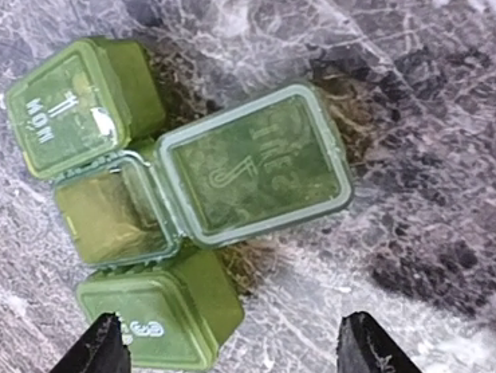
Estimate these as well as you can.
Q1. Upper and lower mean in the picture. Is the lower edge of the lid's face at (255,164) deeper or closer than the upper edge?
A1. deeper

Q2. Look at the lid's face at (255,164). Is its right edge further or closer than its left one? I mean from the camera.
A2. closer

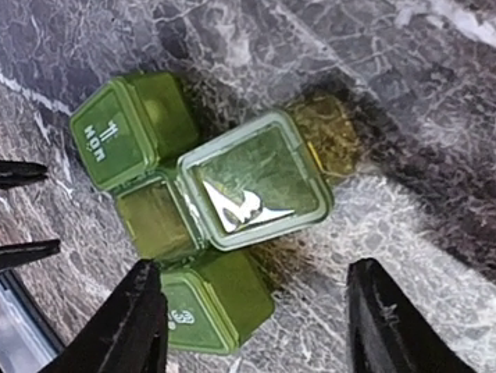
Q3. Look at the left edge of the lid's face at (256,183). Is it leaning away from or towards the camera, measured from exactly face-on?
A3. away from the camera

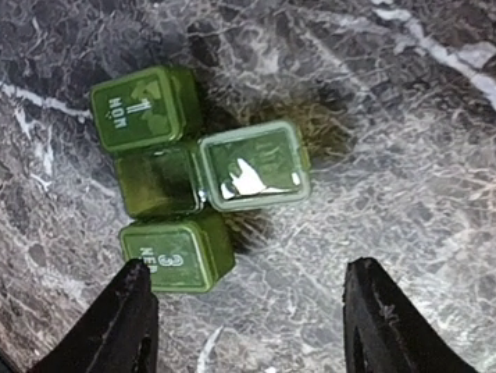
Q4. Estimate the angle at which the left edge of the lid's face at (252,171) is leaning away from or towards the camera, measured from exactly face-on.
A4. 28 degrees away from the camera

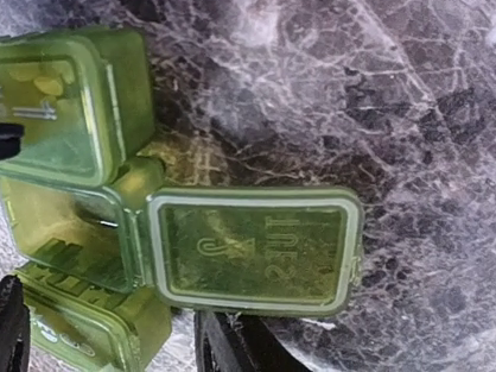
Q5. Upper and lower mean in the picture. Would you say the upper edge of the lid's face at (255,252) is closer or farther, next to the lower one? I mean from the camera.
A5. closer

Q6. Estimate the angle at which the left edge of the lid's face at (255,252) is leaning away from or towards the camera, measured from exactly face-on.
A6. 10 degrees away from the camera

